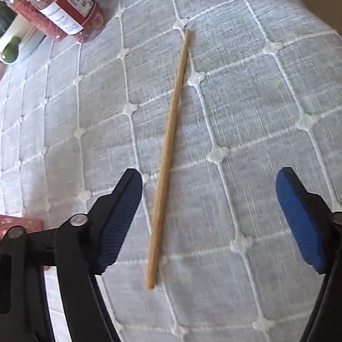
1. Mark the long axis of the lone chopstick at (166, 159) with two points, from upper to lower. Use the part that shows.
(188, 30) and (151, 289)
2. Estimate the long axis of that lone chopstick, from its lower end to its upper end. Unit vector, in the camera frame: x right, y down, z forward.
[0.14, -0.99, 0.04]
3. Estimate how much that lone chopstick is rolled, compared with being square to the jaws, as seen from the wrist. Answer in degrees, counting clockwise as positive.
8
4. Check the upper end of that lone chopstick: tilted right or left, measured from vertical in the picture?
right
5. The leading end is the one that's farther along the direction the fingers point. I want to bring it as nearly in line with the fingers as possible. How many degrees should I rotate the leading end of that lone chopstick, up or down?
turn it 57° down
